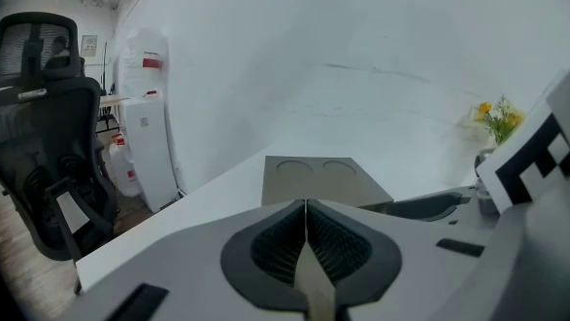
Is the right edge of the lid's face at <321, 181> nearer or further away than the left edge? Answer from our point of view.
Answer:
Further away.
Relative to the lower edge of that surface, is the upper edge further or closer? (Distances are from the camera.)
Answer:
Further.
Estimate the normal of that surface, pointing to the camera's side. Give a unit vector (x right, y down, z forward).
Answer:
[0.07, -0.87, -0.49]
